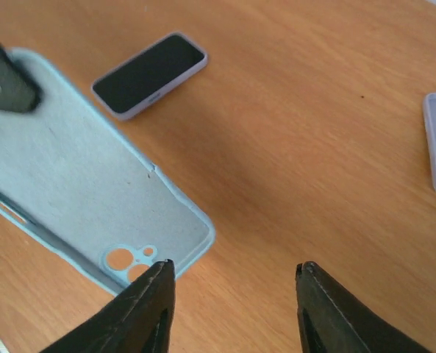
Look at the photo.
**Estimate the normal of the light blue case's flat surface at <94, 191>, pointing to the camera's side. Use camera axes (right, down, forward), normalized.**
(0.12, 0.23, -0.97)

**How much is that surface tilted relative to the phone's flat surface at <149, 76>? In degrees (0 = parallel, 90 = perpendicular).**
39°

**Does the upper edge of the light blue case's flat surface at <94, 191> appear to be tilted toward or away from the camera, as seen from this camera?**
toward the camera

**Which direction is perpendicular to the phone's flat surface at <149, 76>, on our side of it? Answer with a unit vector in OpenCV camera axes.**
(-0.05, -0.41, -0.91)

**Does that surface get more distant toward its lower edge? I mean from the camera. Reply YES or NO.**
NO

